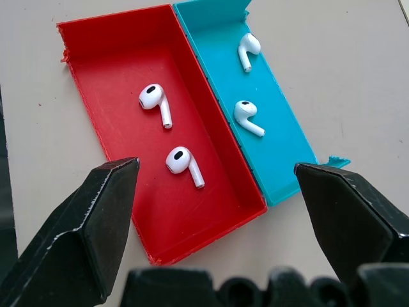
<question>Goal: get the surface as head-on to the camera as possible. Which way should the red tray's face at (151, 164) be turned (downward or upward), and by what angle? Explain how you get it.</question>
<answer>Normal (right, down, forward): x=0.26, y=-0.25, z=-0.93
Result: turn it 12 deg downward</answer>
